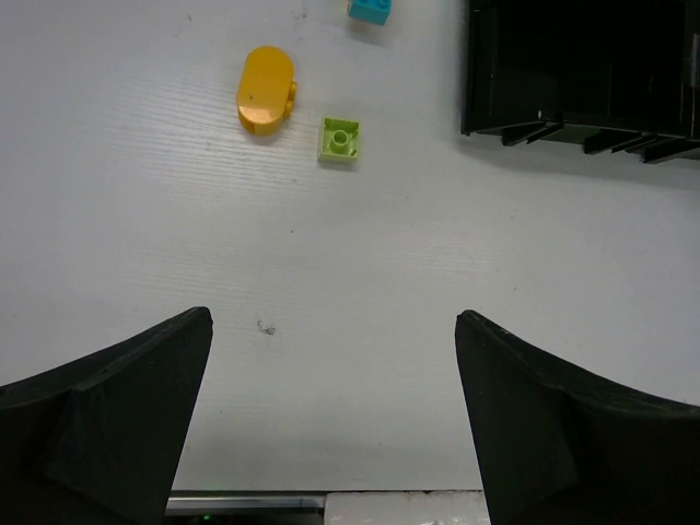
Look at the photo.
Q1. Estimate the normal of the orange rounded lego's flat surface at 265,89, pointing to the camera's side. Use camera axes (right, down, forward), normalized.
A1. x=0.20, y=0.03, z=-0.98

